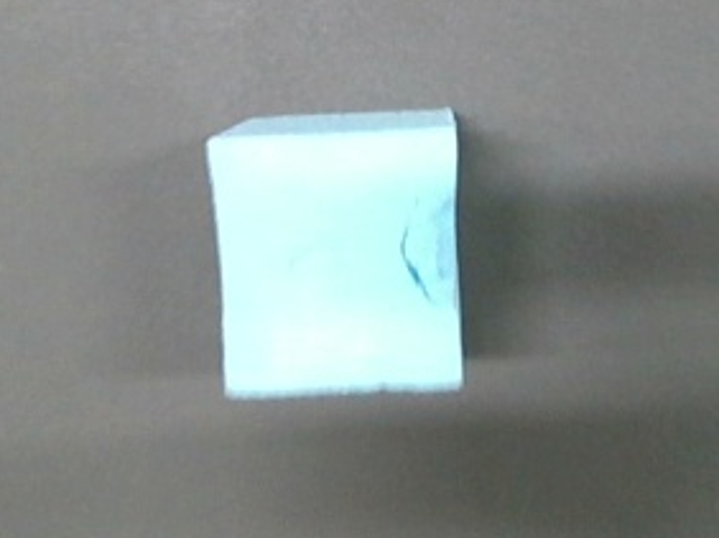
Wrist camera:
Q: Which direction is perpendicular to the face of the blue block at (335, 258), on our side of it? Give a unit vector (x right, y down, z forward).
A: x=-0.06, y=0.19, z=-0.98
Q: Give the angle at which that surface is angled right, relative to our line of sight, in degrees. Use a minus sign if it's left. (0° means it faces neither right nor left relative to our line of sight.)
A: -5
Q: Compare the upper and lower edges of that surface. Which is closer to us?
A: Upper
